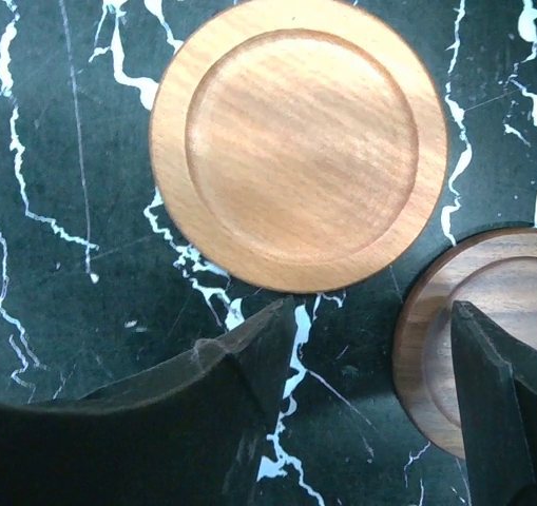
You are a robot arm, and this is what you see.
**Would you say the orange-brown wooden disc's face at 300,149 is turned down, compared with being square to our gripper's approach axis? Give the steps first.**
Normal (right, down, forward): [-0.06, 0.14, -0.99]
Fingers: [0.16, -0.76, 0.63]
Result: Nope

